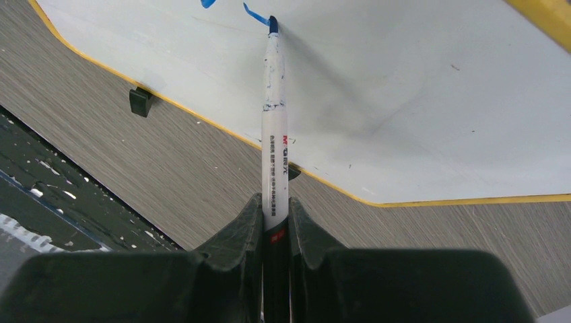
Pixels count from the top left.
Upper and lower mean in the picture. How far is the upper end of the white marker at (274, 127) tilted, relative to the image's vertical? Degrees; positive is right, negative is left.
-1
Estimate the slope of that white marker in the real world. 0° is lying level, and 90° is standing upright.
21°
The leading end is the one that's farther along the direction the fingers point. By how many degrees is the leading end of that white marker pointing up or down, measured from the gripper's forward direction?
45° up
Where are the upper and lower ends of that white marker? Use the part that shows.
(273, 16) and (275, 230)
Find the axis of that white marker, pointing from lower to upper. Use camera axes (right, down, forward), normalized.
(-0.01, -1.00, -0.08)
